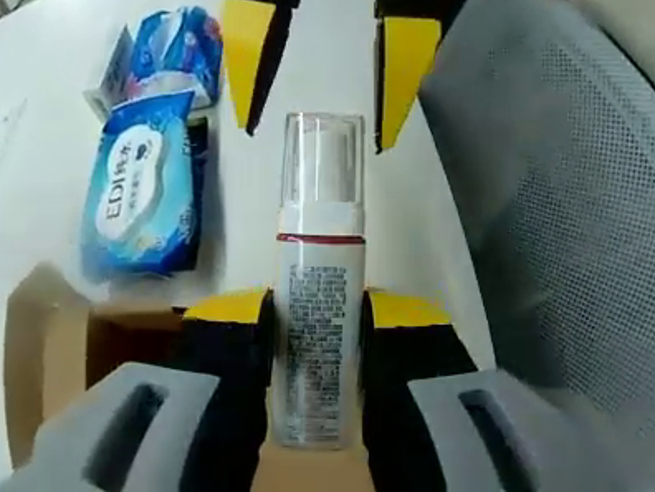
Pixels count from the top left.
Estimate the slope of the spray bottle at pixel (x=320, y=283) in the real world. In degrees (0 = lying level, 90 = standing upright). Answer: 17°.
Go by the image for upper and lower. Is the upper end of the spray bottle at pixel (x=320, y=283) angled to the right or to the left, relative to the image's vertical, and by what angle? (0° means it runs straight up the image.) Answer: 1° right.
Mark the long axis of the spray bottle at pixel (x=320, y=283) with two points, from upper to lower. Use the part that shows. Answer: (x=324, y=114) and (x=315, y=448)
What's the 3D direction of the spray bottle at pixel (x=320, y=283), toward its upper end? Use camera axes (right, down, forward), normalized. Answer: x=0.02, y=-1.00, z=0.02
